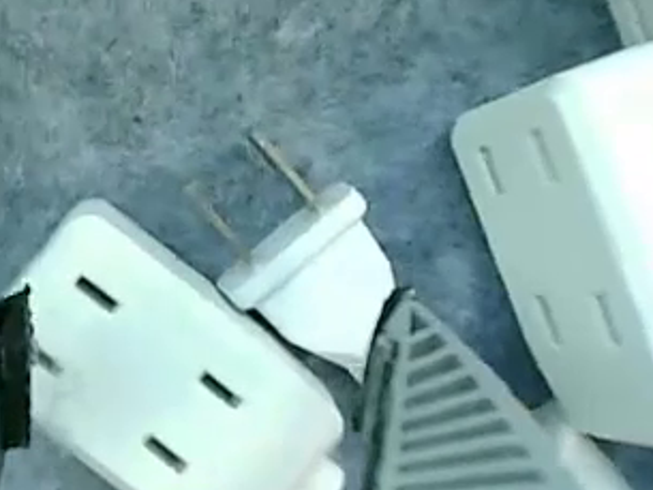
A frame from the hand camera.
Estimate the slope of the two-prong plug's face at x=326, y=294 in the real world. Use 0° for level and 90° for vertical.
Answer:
8 degrees.
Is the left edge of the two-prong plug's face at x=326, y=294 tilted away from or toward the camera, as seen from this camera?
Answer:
Toward the camera.
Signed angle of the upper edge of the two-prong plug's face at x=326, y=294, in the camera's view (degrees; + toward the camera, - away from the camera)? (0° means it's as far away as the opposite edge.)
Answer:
12
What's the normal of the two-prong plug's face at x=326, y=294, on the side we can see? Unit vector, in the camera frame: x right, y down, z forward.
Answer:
x=0.32, y=0.16, z=-0.93
